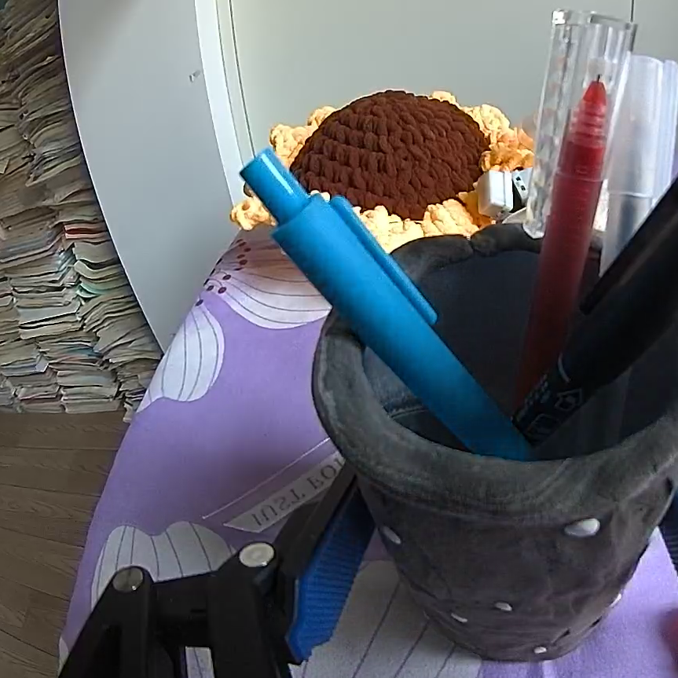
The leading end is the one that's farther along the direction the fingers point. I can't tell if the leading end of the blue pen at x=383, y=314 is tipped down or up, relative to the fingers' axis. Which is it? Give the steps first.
Ends: lower x=521, y=465; upper x=256, y=156
Axis, upper to lower (right, down, forward): (0.66, 0.69, 0.31)
Fingers: (0.35, -0.27, 0.90)
Result: down
